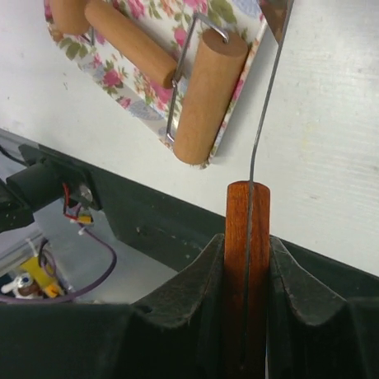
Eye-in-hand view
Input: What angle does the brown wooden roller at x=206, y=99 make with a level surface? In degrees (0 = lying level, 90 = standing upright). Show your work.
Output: Ends: lower x=187, y=163; upper x=227, y=29
Axis, upper to lower (right, down, forward): x=-0.19, y=0.59, z=0.78
Up: x=-0.68, y=0.50, z=-0.53
Result: 1°
